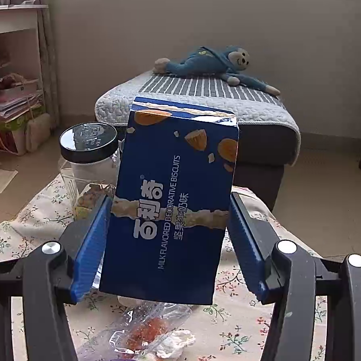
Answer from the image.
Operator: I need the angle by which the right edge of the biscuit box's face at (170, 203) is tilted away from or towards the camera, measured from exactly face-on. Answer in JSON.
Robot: {"direction": "away", "degrees": 3}
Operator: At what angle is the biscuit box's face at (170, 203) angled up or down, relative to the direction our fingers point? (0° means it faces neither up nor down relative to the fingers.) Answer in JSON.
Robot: {"direction": "up", "degrees": 27}
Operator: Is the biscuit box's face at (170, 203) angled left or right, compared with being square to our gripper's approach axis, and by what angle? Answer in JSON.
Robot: {"direction": "right", "degrees": 2}
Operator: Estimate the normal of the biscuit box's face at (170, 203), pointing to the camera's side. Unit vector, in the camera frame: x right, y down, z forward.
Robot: (0.10, -0.03, -0.99)
